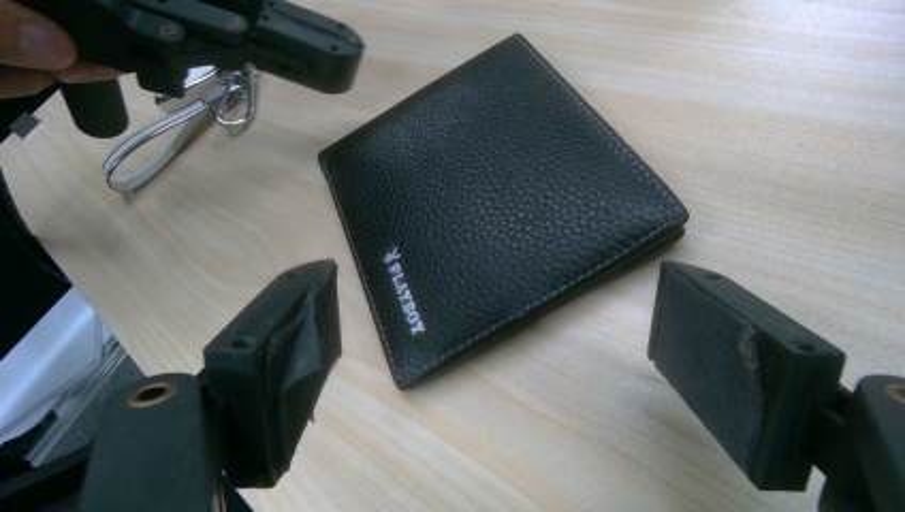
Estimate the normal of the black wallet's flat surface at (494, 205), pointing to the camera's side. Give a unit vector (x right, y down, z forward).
[-0.37, -0.46, -0.81]
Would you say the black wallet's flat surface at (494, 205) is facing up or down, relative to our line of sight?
Up.
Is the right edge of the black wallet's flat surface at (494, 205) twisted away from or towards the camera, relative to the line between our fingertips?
Towards the camera.
